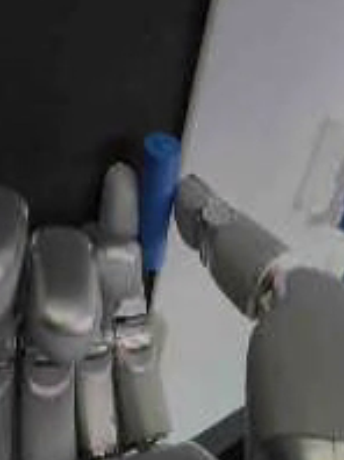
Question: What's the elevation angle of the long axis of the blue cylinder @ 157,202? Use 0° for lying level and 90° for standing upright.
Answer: 6 degrees.

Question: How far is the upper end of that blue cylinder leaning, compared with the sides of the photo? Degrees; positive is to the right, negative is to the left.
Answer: 6

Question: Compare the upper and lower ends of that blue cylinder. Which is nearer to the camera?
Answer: Upper.

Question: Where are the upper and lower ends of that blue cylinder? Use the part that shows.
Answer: 165,133 and 150,271

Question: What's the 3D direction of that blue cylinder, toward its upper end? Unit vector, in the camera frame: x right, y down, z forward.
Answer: x=0.14, y=-0.75, z=-0.65

